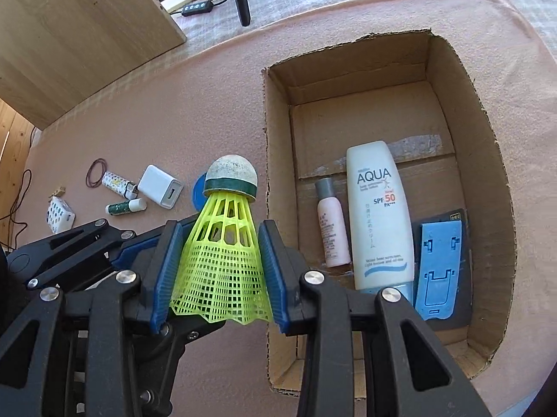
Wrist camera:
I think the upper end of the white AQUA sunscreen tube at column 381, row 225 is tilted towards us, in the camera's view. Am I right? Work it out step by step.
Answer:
Ends: upper column 367, row 143; lower column 385, row 308
Axis, lower to upper (right, down, forward): x=-0.02, y=-0.95, z=0.31
Result: nope
